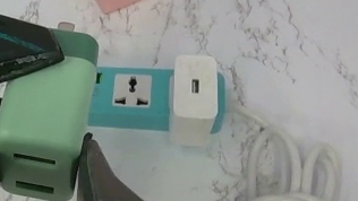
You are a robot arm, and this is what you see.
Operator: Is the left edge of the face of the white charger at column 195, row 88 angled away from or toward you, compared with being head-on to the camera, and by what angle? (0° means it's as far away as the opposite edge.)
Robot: toward by 6 deg
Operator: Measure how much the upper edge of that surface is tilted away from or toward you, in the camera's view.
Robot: away by 28 deg
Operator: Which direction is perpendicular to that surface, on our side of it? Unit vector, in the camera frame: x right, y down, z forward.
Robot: [0.06, -0.45, -0.89]
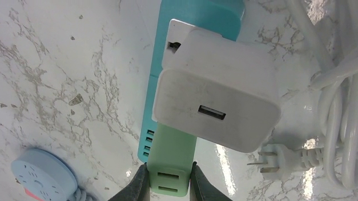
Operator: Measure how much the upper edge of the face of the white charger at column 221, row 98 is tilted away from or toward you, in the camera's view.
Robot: toward by 30 deg
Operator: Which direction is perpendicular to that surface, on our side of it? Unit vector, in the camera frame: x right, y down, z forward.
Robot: [-0.25, 0.51, -0.82]
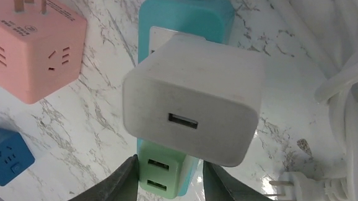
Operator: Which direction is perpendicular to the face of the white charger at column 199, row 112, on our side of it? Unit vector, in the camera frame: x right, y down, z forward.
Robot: [-0.29, 0.44, -0.85]
